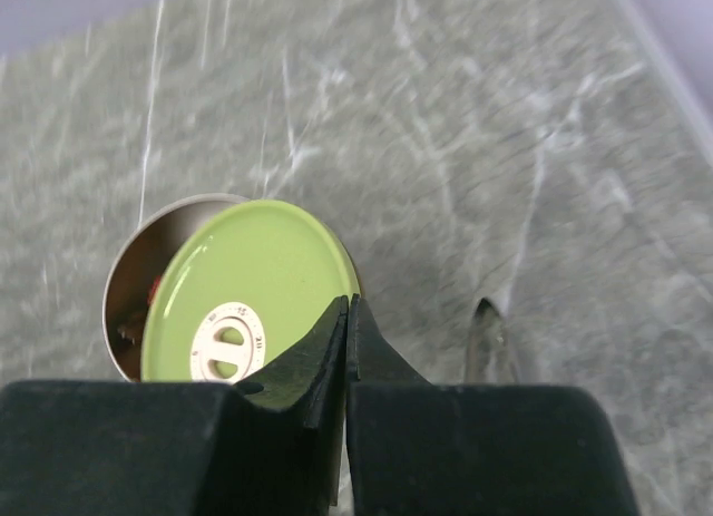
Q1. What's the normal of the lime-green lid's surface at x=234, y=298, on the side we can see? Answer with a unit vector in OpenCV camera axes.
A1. (-0.49, -0.18, -0.85)

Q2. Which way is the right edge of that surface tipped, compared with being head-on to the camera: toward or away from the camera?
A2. toward

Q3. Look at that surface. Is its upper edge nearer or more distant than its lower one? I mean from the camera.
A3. more distant

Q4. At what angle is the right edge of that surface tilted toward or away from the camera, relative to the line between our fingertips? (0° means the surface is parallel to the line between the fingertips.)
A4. toward by 28°

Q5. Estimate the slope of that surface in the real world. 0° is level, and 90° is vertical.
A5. 21°

